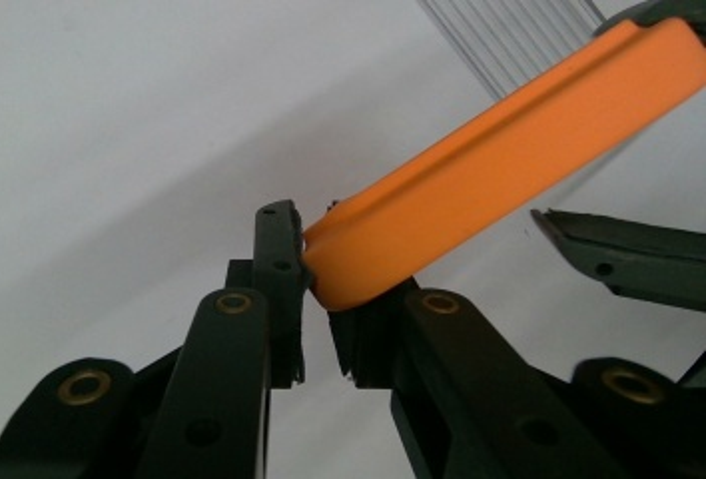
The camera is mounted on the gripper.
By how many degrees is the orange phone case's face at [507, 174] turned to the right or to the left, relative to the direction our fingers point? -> to the left by 6°
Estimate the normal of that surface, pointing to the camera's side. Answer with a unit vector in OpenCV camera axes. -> [0.05, 0.16, -0.99]
